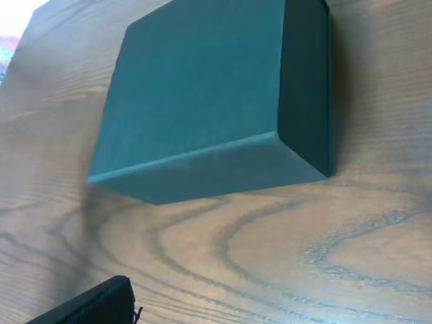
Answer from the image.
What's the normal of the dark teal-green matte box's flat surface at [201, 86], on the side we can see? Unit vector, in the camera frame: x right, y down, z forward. (-0.66, -0.34, -0.67)
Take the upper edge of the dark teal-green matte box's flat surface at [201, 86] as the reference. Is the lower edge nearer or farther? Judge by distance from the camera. nearer
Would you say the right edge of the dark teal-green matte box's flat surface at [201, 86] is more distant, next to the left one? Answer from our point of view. nope
